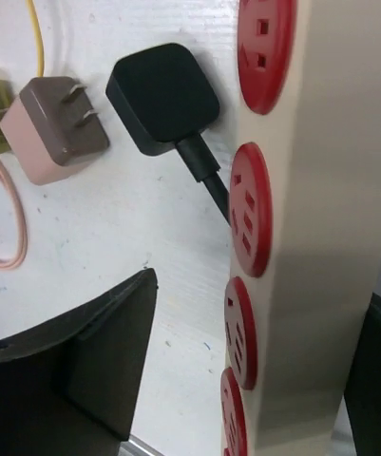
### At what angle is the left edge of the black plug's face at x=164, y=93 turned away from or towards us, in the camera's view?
towards by 6°

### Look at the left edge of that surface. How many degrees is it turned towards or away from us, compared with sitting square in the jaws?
towards by 17°

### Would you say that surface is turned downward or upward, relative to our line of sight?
up

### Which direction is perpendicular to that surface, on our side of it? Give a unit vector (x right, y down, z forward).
(0.15, -0.11, -0.98)

